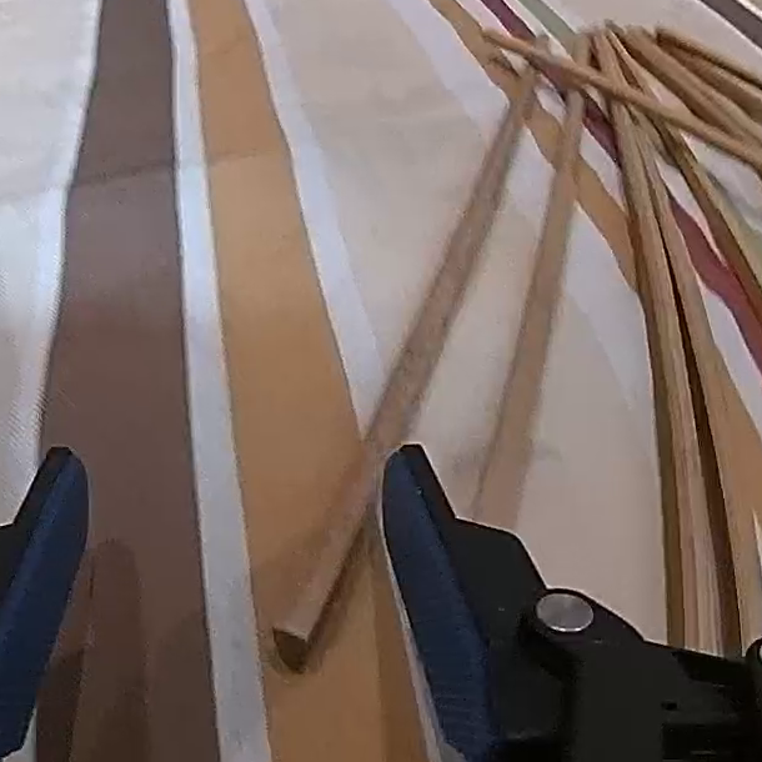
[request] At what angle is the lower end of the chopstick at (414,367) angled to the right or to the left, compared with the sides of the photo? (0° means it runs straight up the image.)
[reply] to the left by 23 degrees
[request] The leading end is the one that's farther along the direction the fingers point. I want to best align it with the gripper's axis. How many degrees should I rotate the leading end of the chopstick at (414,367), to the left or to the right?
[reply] turn it to the left by 30 degrees
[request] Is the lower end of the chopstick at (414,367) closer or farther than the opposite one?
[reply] closer
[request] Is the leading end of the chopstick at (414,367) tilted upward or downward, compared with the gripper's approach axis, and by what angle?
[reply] upward by 30 degrees
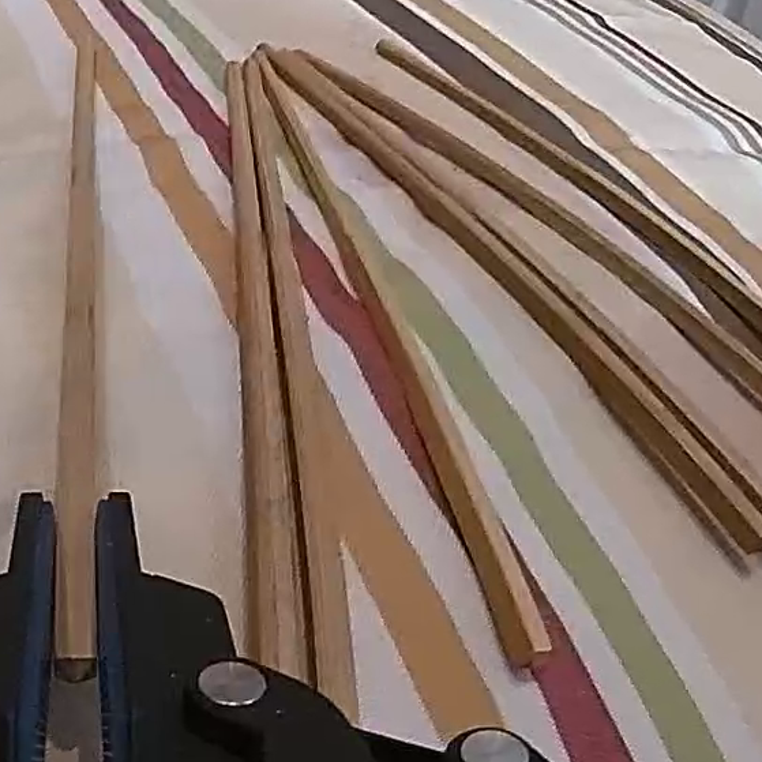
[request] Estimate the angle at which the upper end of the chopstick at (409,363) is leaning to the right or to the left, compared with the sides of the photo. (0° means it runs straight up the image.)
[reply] to the left by 24 degrees
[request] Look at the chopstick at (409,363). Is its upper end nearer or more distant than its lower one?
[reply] more distant
